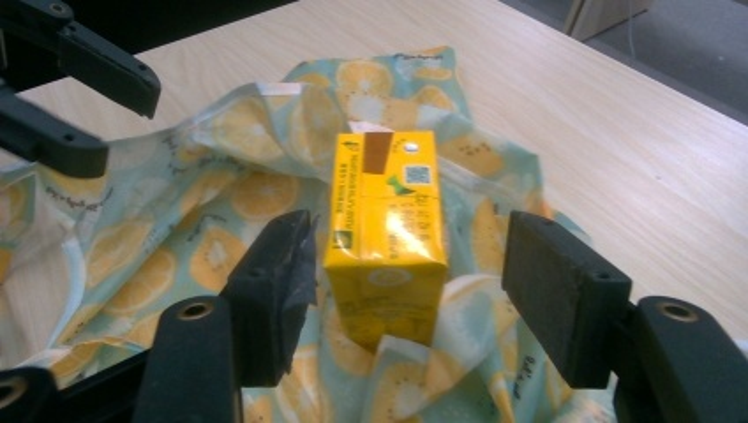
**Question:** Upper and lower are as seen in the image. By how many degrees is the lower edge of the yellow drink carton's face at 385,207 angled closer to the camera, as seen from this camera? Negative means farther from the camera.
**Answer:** 35

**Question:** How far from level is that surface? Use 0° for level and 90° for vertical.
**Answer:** 2 degrees

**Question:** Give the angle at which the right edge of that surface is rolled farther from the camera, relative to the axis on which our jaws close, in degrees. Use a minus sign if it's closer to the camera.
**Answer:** -2

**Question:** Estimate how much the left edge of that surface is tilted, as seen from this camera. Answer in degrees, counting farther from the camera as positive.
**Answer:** 0

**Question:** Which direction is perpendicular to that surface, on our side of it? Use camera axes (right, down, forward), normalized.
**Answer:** x=-0.03, y=-0.56, z=-0.82

